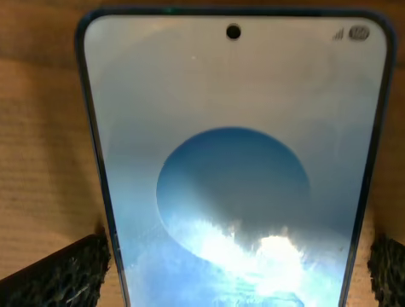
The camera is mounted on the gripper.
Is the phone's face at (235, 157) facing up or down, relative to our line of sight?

down

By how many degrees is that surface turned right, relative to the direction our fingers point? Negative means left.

0

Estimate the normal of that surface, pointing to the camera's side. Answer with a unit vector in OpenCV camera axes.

(-0.13, 0.34, -0.93)

